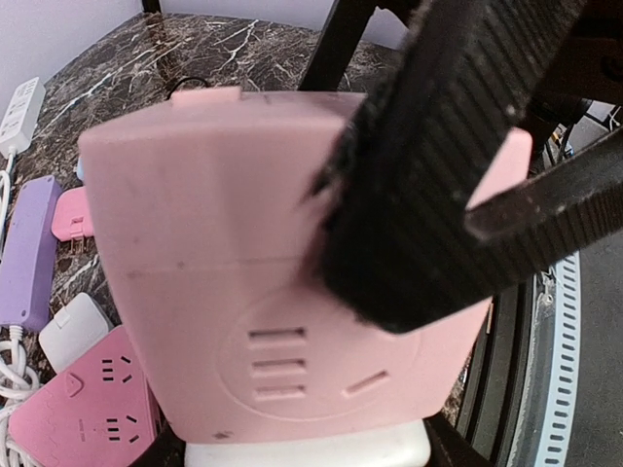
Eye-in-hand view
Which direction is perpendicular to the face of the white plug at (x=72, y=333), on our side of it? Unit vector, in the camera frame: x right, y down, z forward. x=0.05, y=-0.53, z=-0.85
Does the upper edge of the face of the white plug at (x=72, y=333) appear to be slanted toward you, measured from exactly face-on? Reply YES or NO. NO
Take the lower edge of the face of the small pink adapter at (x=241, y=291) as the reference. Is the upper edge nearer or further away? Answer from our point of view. Nearer
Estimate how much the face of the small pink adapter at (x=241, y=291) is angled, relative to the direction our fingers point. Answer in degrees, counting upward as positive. -3
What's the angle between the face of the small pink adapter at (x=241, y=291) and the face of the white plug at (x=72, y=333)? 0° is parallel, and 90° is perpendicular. 58 degrees
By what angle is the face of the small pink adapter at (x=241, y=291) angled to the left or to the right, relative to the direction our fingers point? To the right by 5 degrees
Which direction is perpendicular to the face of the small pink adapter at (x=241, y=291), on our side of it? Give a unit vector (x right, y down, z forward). x=0.11, y=0.44, z=-0.89
